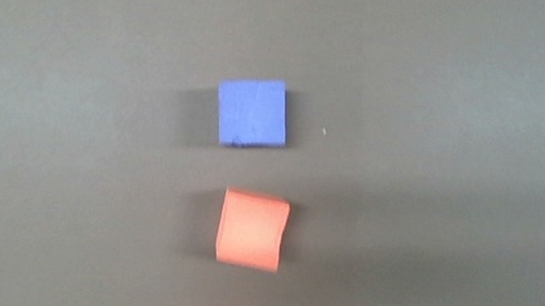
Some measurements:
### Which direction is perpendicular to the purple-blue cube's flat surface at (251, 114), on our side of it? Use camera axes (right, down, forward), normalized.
x=0.12, y=0.03, z=-0.99

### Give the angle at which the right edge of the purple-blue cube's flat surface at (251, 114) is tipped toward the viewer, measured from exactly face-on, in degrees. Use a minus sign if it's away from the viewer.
-5

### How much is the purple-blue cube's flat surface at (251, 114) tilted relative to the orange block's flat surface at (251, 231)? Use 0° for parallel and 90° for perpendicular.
6°.

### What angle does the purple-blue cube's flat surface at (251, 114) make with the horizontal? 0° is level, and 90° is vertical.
1°.

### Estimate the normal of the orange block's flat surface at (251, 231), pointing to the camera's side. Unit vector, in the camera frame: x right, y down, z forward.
x=0.03, y=-0.02, z=-1.00

